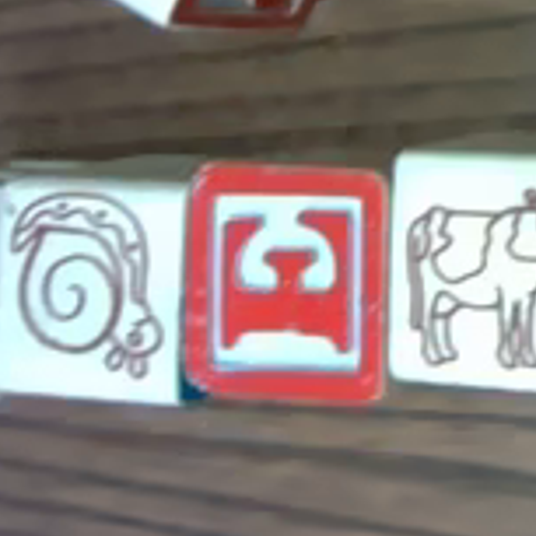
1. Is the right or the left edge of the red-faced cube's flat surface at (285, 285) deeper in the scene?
Left.
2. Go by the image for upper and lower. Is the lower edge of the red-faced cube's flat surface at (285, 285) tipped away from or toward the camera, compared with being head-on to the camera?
Away.
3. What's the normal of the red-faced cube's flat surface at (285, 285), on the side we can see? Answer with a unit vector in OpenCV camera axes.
x=-0.60, y=0.15, z=-0.79
